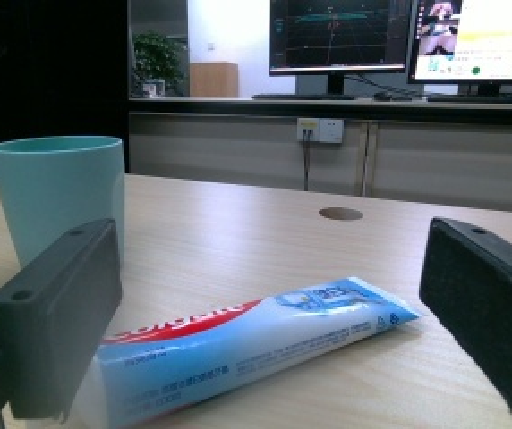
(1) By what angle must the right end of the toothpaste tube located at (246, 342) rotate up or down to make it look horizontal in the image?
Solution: Turn it down by 19 degrees.
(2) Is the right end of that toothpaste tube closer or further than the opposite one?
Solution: Further.
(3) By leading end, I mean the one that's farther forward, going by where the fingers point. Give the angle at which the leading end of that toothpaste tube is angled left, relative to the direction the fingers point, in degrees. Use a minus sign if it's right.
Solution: -57
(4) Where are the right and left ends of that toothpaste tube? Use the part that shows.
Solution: (406, 287) and (74, 400)
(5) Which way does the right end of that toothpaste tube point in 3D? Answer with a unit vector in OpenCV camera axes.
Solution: [0.81, -0.10, 0.58]
